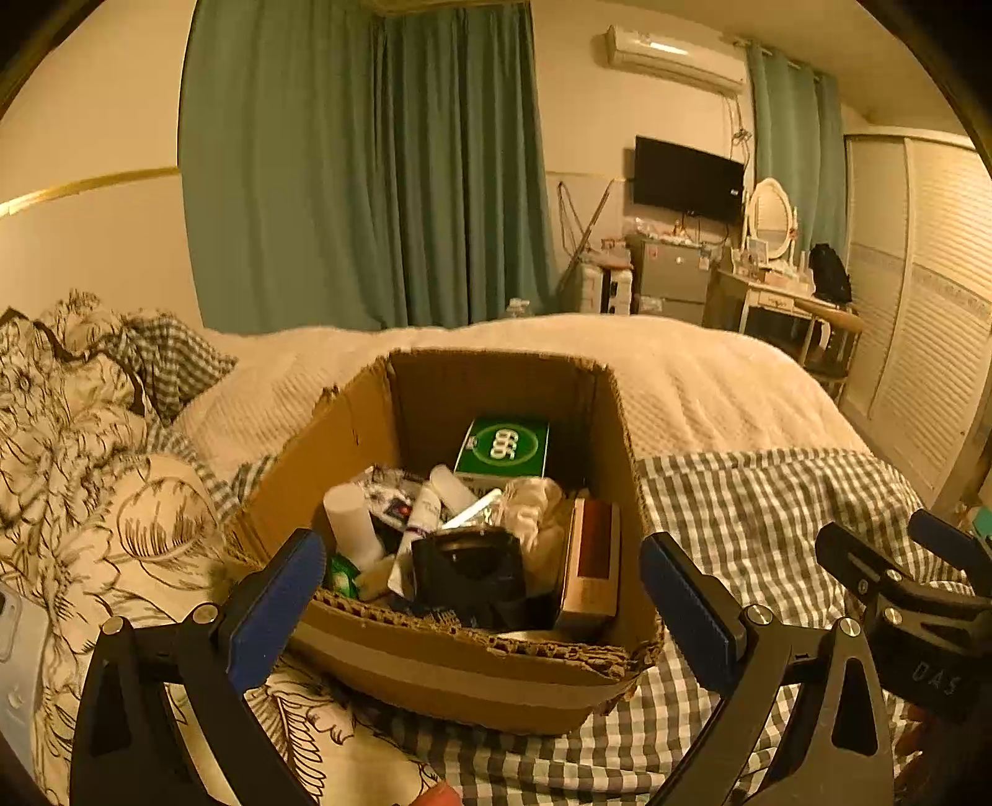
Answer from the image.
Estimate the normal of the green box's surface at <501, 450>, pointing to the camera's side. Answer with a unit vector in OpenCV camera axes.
x=-0.05, y=-0.83, z=-0.55

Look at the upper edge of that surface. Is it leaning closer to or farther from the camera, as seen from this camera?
Farther

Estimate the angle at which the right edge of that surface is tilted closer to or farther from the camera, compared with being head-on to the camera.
Closer by 3 degrees

